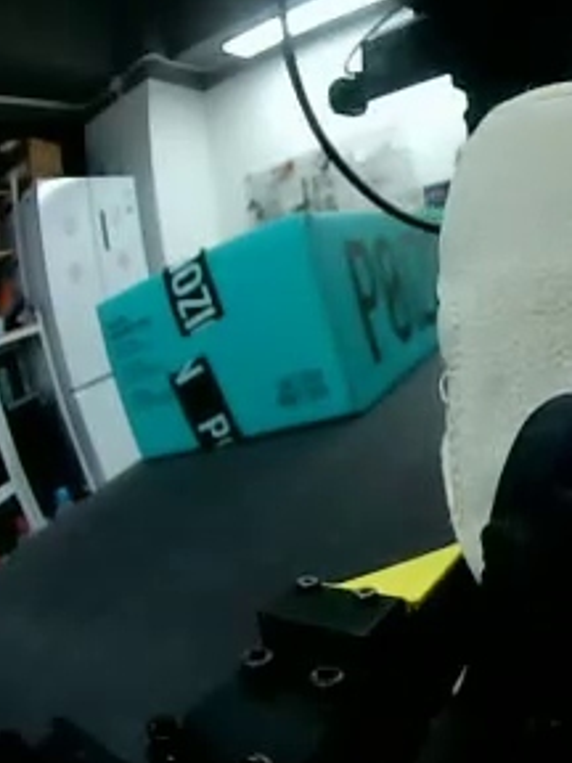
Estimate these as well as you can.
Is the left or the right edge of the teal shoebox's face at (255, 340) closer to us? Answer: The right edge
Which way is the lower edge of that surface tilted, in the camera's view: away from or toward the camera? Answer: Away
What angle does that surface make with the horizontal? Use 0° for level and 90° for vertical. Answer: 87 degrees
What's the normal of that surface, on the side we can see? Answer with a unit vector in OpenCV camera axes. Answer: x=-0.49, y=0.33, z=-0.80
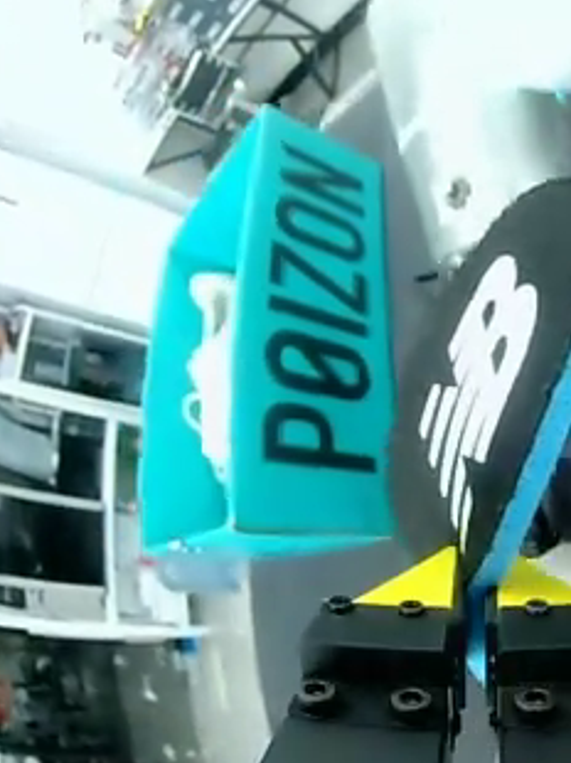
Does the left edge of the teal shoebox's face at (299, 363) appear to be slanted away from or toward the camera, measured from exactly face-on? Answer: Toward
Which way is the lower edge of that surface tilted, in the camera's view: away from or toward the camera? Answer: Toward
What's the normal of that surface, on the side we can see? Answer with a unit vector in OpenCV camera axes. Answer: x=0.48, y=-0.30, z=-0.82
